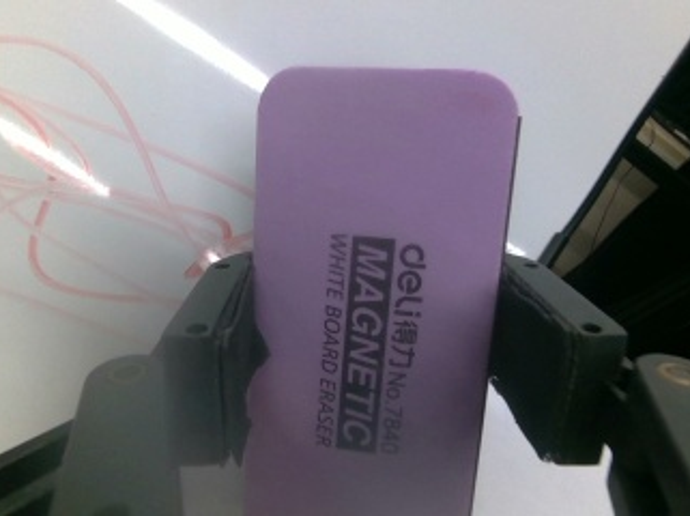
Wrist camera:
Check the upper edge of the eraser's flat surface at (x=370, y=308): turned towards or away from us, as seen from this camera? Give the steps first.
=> Normal (right, down, forward): x=-0.10, y=0.13, z=-0.99
Result: towards us
